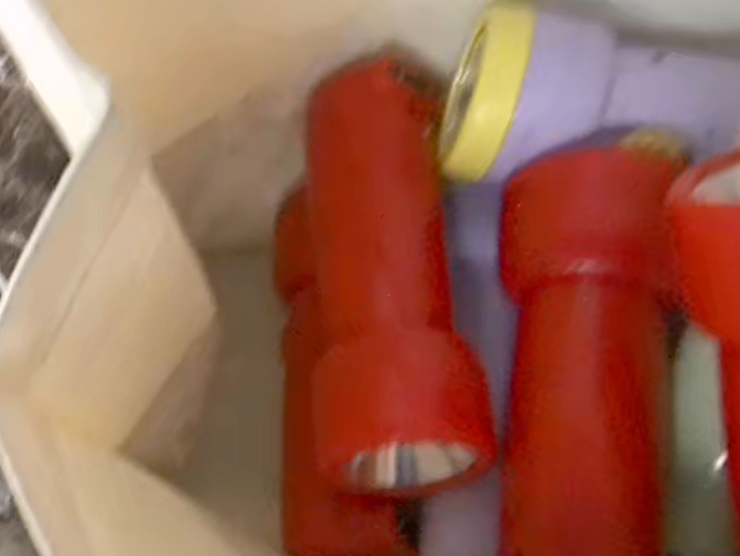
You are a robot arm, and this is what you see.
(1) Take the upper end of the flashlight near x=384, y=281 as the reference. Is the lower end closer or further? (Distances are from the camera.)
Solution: closer
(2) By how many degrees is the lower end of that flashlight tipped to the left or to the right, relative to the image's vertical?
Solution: right by 7°
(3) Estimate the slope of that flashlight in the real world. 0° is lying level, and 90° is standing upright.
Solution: 11°
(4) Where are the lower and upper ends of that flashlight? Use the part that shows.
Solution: x=411, y=496 and x=357, y=65
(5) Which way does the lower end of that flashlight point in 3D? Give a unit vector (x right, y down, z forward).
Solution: [0.11, 0.84, -0.53]
